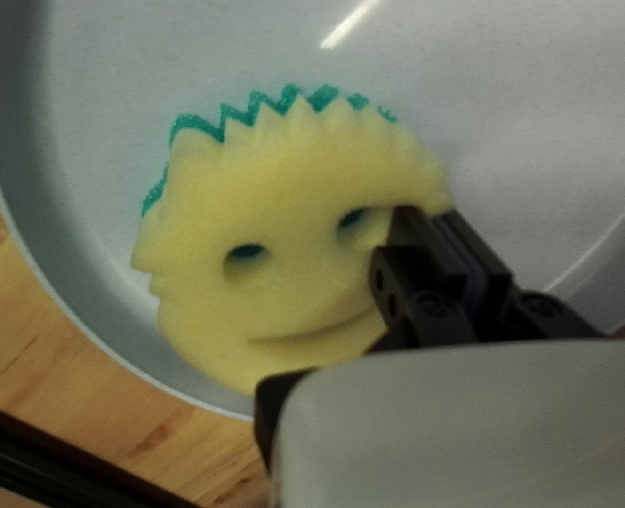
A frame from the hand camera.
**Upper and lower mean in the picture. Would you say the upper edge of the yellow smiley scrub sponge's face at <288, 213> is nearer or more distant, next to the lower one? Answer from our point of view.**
nearer

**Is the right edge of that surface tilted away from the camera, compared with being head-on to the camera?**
yes

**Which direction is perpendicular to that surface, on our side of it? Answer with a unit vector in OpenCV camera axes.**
x=0.22, y=0.57, z=-0.79

